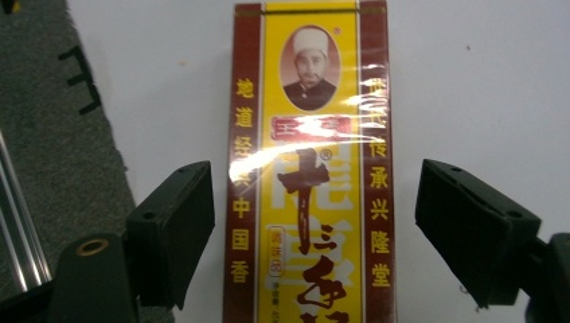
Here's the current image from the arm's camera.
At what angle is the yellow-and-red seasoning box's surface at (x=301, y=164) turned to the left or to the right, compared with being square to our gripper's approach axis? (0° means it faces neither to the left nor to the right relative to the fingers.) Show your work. Normal (right, down, forward): (-0.06, -0.13, -0.99)
Fingers: (0.00, -0.30, 0.95)
Result: left by 4 degrees
